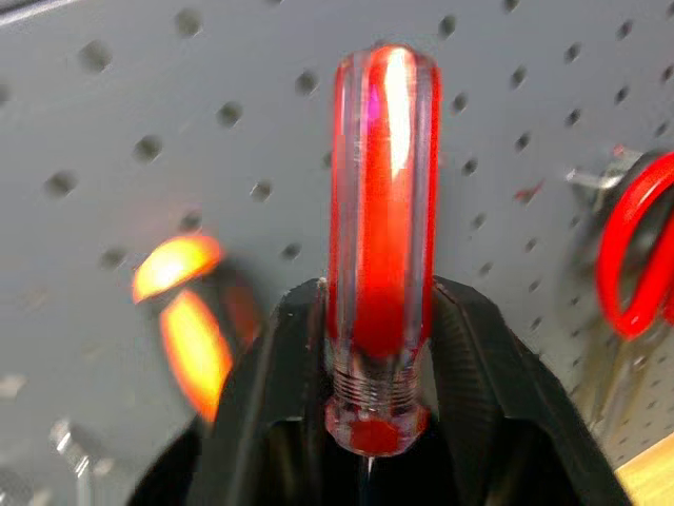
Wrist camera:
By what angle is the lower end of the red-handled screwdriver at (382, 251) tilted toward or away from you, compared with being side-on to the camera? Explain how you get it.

Ends: lower (374, 456); upper (389, 44)
Axis, upper to lower (right, down, forward): x=-0.03, y=1.00, z=0.09
Result: Away by 6°.

